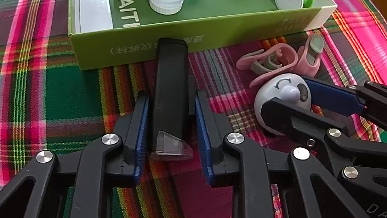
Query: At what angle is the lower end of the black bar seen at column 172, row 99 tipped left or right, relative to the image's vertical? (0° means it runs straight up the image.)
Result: 0 degrees
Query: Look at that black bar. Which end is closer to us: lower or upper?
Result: Lower
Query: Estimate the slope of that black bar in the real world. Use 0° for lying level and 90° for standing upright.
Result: 2 degrees
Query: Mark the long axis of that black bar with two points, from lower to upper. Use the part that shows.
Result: column 172, row 160 and column 172, row 38
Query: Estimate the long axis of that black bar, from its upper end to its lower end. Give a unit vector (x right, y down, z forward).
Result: [0.05, 0.93, -0.37]
